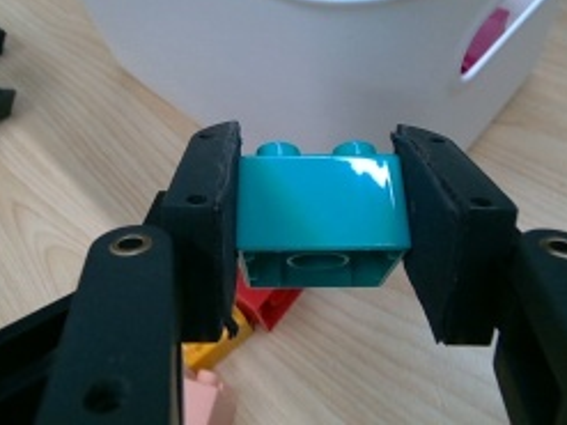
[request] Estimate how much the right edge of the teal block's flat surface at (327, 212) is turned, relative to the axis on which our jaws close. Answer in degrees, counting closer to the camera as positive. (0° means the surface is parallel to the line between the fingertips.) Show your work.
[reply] Normal (right, down, forward): [0.03, -0.33, -0.94]
Line between the fingertips: [1.00, 0.00, 0.02]
Result: -1
